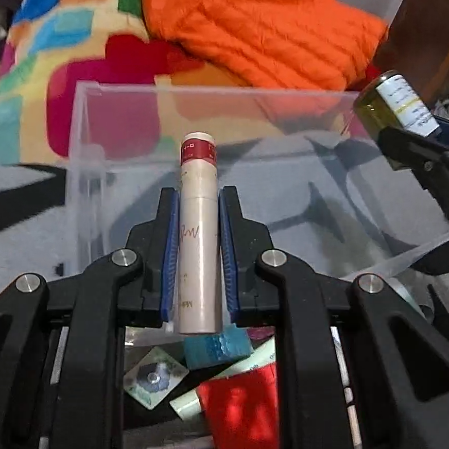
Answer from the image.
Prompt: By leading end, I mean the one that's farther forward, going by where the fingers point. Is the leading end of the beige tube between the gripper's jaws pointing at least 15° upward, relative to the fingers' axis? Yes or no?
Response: Yes.

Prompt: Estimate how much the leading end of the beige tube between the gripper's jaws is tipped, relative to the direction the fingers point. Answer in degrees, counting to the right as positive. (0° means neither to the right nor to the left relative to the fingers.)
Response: 0

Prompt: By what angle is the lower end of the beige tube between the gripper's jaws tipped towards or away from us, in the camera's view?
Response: 30° towards.

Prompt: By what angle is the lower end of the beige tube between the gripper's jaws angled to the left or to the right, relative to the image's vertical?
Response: 0°.

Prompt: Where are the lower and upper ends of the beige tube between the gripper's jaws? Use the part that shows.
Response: x=199, y=334 and x=198, y=132

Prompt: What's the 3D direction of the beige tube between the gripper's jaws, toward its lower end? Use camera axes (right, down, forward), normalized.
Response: x=0.05, y=0.88, z=-0.48

